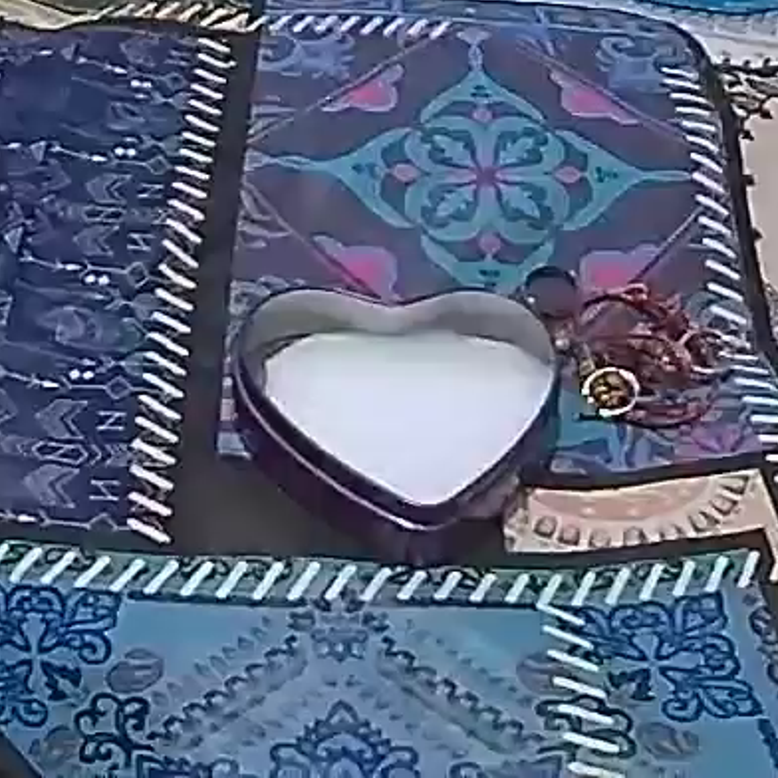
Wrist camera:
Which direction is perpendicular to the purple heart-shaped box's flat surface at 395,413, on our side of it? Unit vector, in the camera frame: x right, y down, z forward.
[0.01, -0.65, -0.76]

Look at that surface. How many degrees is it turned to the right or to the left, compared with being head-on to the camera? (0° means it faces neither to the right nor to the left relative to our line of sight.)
1 degree to the right

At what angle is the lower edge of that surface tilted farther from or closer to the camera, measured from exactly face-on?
39 degrees closer to the camera

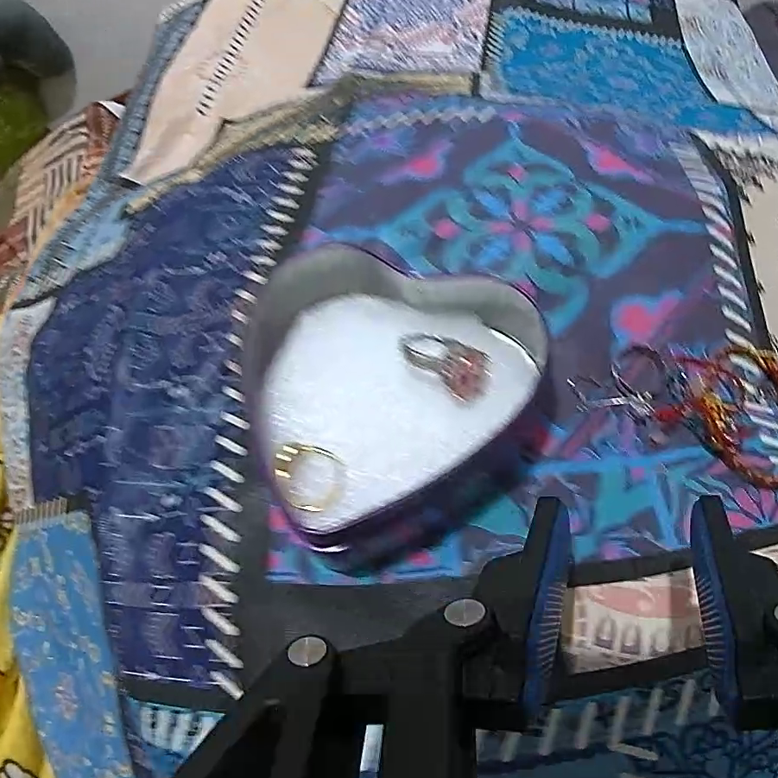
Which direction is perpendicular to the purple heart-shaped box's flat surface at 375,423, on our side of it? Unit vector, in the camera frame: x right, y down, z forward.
[-0.22, -0.59, -0.77]

